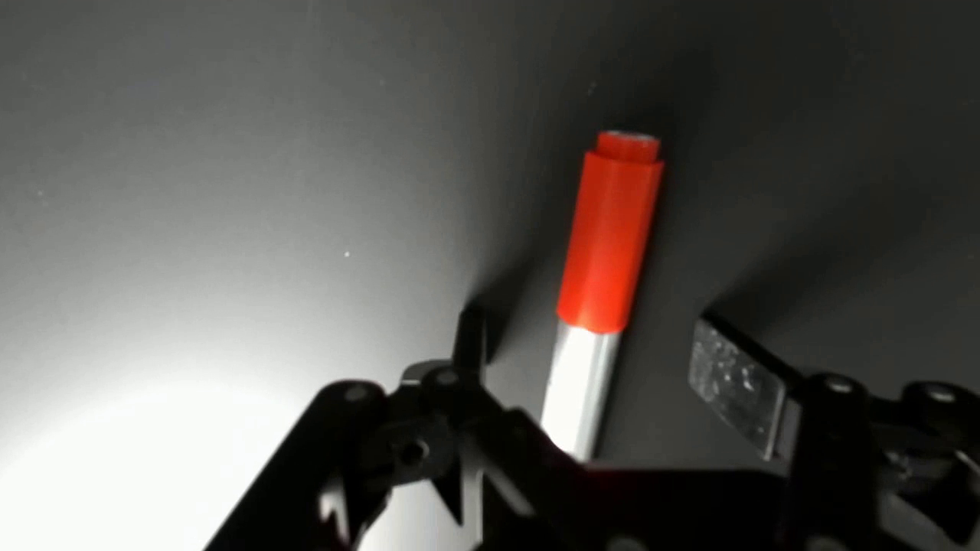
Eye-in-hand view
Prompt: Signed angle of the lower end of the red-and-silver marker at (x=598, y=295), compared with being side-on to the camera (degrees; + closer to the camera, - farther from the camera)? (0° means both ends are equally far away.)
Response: -28

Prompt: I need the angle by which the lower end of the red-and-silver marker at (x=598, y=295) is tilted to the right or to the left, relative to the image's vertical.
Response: 12° to the left

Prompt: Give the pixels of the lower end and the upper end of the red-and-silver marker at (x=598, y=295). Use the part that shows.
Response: (x=563, y=456) and (x=633, y=133)

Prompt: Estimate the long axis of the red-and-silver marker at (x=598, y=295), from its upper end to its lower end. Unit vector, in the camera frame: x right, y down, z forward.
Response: (-0.11, 0.89, 0.43)

